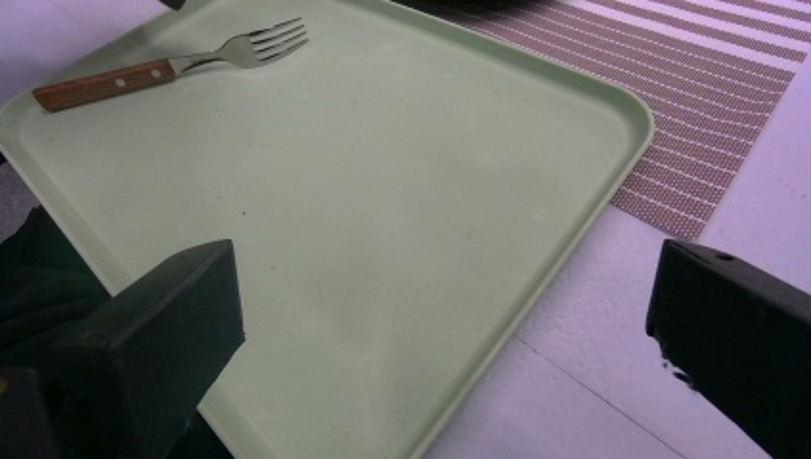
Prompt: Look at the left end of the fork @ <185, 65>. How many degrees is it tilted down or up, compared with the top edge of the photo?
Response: Down by 14°.

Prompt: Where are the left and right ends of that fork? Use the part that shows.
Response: <38, 102> and <305, 33>

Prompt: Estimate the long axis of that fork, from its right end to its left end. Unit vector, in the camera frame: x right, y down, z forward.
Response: x=-0.93, y=0.32, z=-0.16

